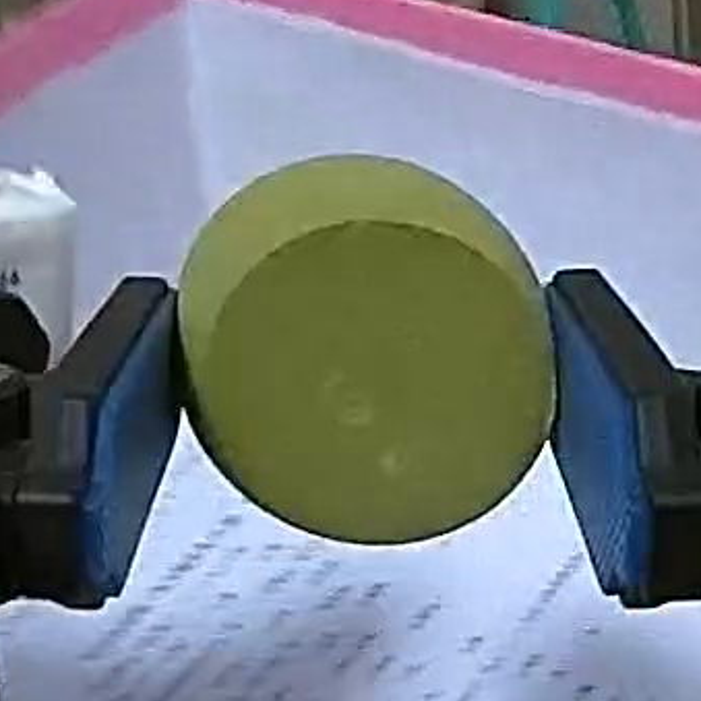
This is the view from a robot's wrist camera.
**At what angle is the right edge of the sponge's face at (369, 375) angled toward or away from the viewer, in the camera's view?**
2 degrees away

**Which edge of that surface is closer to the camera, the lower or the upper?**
Upper

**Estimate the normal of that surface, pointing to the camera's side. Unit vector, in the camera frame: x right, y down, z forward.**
(0.02, 0.29, -0.96)

